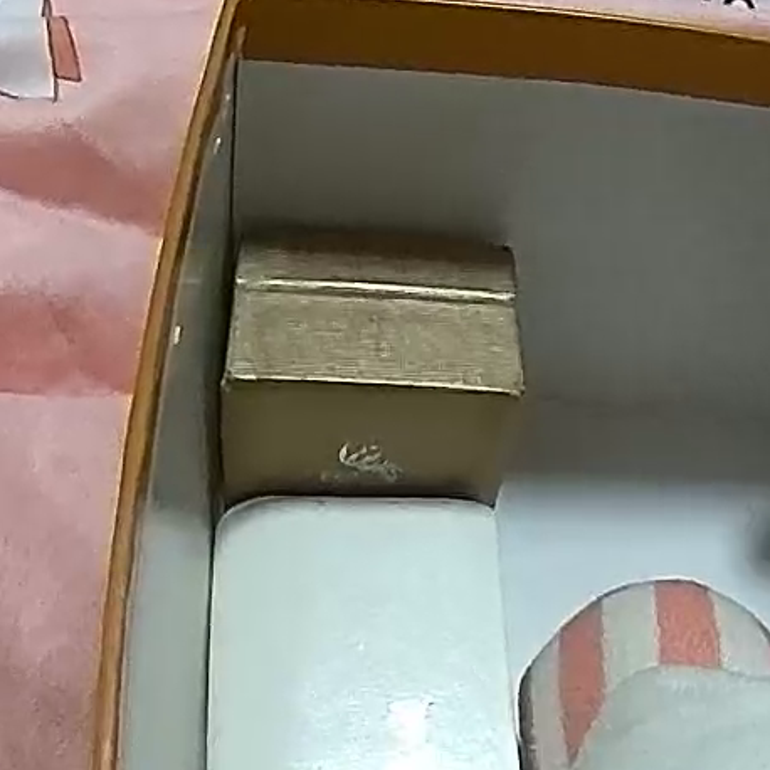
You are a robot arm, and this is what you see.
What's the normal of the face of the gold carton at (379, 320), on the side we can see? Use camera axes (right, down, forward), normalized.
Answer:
[0.13, -0.63, -0.77]
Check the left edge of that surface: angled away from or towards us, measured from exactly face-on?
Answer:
towards
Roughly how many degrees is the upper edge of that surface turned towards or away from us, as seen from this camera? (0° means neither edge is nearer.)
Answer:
42° away
